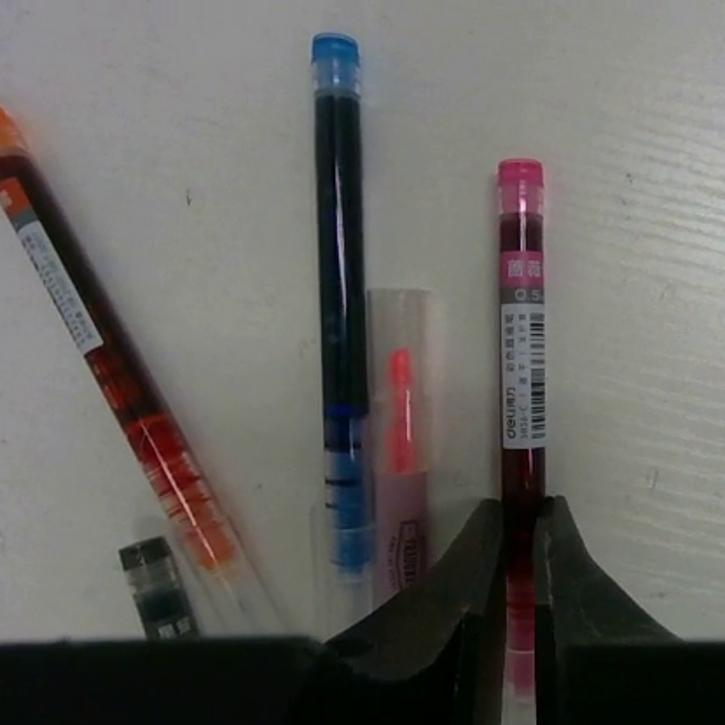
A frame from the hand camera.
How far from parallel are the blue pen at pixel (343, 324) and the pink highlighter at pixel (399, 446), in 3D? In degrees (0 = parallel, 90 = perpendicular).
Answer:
2°
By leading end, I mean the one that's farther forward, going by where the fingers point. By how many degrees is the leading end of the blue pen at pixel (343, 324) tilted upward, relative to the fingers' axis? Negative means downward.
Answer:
45
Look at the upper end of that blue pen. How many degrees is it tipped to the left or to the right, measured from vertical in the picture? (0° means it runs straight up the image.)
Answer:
Left by 1°
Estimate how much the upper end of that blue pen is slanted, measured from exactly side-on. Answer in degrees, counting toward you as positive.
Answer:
-4
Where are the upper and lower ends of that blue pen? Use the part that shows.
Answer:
(336, 34) and (350, 586)
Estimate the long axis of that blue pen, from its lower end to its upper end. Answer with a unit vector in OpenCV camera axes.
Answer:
x=-0.01, y=-1.00, z=0.00
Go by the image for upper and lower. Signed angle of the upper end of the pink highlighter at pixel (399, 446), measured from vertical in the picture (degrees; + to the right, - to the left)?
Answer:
-2
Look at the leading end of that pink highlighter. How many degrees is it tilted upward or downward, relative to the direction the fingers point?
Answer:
Up by 47°
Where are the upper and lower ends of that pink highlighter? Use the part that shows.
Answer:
(395, 290) and (404, 605)
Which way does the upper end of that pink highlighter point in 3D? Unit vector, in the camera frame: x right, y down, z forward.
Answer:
x=-0.02, y=-1.00, z=-0.03
